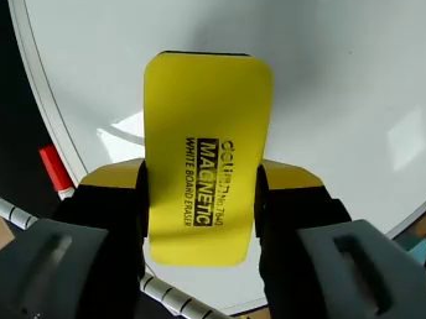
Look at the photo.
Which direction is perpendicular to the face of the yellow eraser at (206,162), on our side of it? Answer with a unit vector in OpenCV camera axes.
(0.06, 0.40, -0.91)
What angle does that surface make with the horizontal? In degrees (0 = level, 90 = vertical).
2 degrees
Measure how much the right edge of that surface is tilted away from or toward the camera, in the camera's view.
Away by 2 degrees
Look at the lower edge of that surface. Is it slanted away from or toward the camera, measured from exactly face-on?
Away
